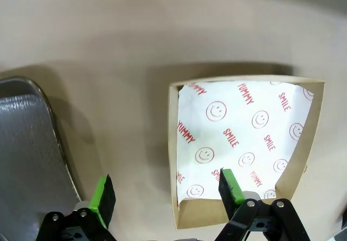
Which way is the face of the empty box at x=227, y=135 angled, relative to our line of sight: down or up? Down
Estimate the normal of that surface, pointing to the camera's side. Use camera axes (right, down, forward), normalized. (0.06, 0.40, -0.91)
